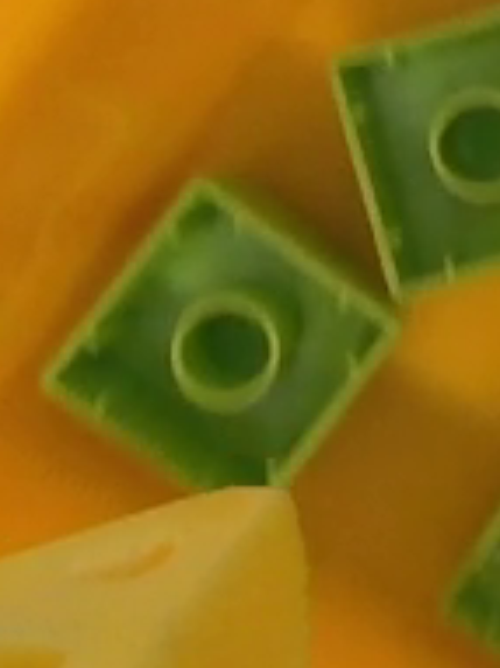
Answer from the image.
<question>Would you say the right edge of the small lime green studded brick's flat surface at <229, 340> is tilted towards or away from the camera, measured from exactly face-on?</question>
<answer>towards</answer>
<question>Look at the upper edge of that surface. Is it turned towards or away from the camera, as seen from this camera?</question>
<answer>towards</answer>
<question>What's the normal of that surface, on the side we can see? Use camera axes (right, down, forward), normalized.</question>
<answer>(-0.22, 0.16, -0.96)</answer>
